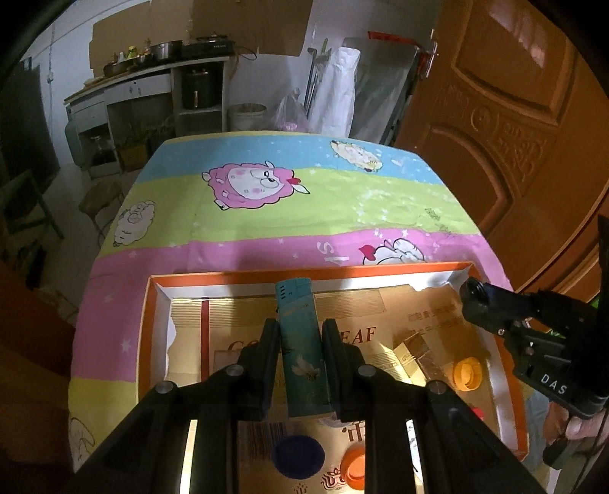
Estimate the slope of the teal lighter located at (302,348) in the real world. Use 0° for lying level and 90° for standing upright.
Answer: 1 deg
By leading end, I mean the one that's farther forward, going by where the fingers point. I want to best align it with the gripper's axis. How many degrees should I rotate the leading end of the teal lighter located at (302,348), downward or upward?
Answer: turn it downward by 39 deg
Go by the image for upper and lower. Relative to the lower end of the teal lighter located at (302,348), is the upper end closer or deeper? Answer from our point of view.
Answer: deeper
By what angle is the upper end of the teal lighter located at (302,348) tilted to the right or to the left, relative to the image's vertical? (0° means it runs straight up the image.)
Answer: to the left by 7 deg
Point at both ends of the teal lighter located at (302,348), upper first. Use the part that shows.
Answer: (294,278) and (311,417)
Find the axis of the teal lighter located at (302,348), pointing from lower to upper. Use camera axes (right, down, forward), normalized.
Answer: (-0.11, -0.76, 0.64)
